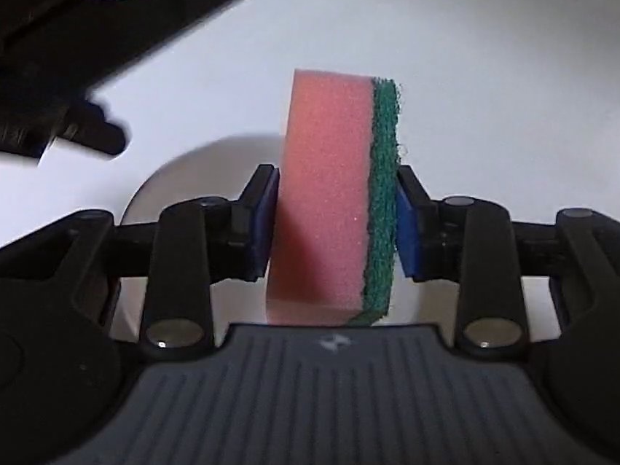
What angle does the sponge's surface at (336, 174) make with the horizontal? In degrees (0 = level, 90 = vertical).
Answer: 25°.
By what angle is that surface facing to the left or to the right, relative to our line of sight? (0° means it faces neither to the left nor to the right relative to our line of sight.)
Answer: 2° left.
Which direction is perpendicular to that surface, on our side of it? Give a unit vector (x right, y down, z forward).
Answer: x=-0.09, y=-0.04, z=-1.00
